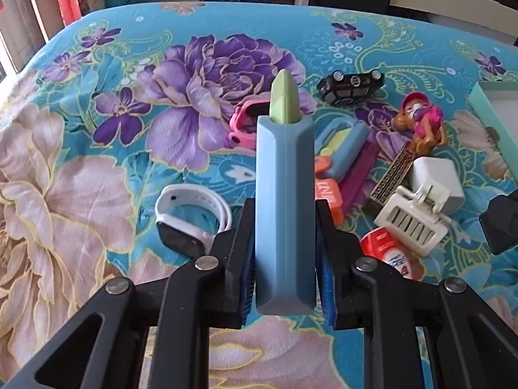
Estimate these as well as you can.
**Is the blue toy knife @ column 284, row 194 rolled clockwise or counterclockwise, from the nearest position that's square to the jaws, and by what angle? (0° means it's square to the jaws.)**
0°

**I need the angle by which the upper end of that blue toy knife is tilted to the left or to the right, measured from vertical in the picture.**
0°

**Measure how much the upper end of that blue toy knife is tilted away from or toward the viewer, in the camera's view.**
16° away from the viewer

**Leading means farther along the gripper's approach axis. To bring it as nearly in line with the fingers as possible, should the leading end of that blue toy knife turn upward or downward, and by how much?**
turn it 49° downward

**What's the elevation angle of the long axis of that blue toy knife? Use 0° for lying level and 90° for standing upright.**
16°

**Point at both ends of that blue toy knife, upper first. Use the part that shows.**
column 284, row 71 and column 285, row 316

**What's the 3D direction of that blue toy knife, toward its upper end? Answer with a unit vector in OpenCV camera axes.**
(0.03, -0.97, 0.23)

